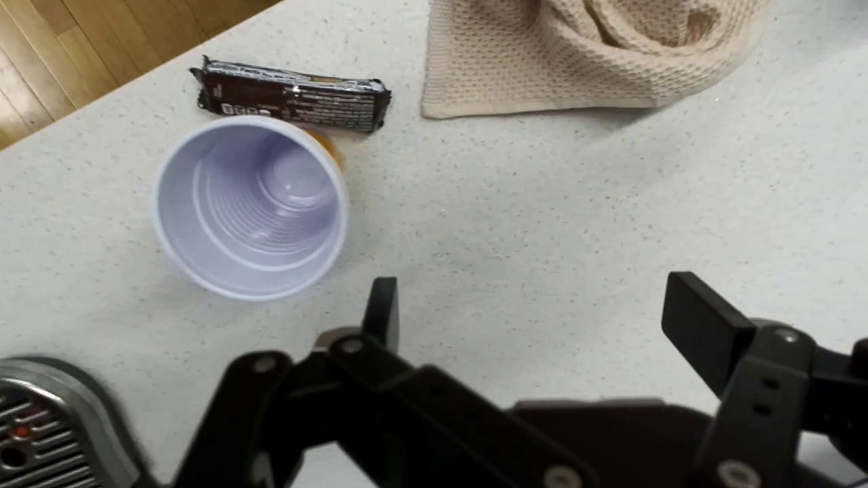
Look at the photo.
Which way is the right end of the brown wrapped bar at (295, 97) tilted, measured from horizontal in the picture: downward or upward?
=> down
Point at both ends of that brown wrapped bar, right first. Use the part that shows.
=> (389, 112) and (189, 81)
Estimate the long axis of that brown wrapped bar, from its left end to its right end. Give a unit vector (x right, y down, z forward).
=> x=0.99, y=0.12, z=0.11
